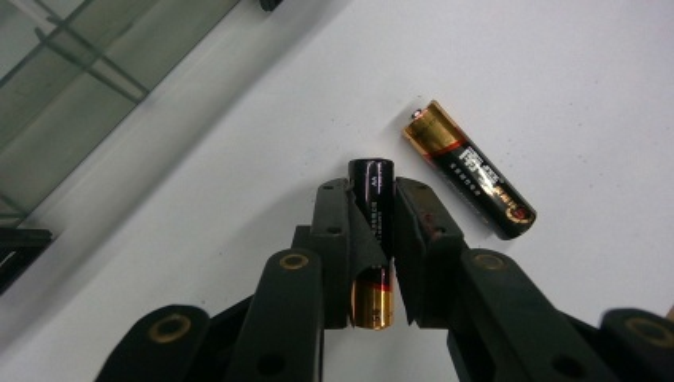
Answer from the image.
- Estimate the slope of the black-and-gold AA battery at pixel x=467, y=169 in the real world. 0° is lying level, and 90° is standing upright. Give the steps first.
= Ends: upper x=413, y=114; lower x=526, y=230
Axis, lower to upper (right, down, forward): (-0.70, -0.72, 0.02)
Up: (0.13, -0.06, -0.99)
Result: 4 deg
